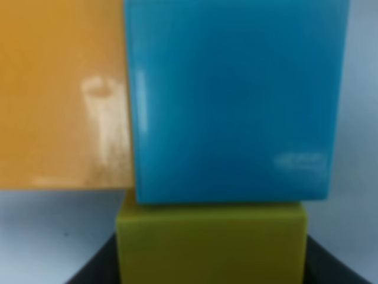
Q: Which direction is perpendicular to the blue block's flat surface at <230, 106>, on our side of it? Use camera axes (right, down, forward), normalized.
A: x=0.00, y=0.23, z=-0.97
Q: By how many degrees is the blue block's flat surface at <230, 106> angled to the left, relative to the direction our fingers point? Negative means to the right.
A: 0
